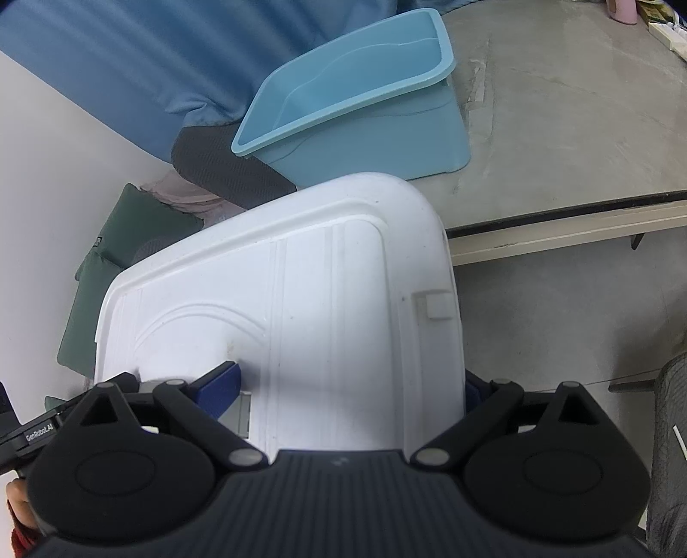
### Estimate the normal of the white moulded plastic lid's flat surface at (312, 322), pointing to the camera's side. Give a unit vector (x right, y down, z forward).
x=-0.43, y=-0.33, z=-0.84

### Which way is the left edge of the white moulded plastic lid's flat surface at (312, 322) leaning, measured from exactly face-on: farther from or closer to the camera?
Farther from the camera.

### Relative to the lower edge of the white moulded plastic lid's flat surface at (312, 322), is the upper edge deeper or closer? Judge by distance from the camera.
Deeper.

